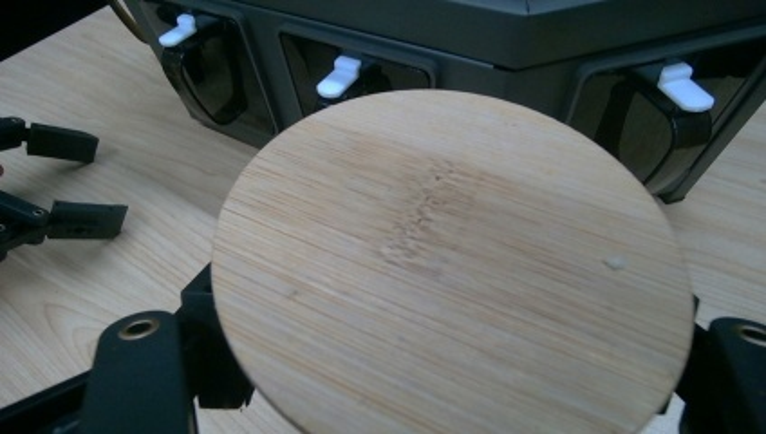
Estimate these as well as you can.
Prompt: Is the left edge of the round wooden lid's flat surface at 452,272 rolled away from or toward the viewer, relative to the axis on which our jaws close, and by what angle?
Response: Away by 1 degree.

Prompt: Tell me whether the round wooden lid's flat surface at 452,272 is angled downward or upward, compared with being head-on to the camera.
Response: Up.

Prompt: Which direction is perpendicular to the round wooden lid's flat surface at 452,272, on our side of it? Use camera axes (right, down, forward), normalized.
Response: (-0.01, -0.59, -0.81)

